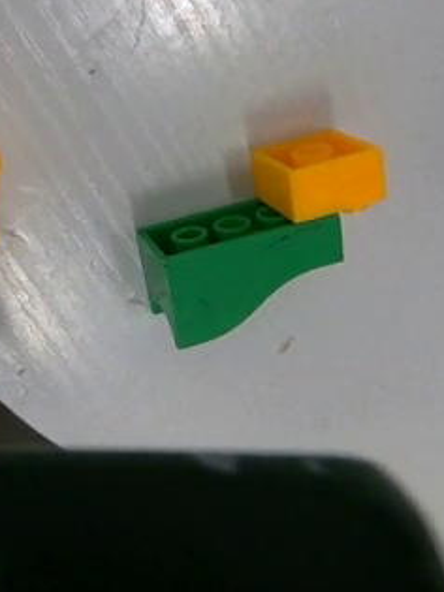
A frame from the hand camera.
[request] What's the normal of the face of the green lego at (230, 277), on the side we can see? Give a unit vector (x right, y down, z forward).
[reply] x=0.36, y=0.42, z=-0.83
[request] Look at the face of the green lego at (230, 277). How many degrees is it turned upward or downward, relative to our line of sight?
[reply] 25° downward
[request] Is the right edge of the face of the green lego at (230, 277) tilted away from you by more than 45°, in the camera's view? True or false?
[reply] false
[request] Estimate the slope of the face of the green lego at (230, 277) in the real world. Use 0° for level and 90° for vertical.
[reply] 1°
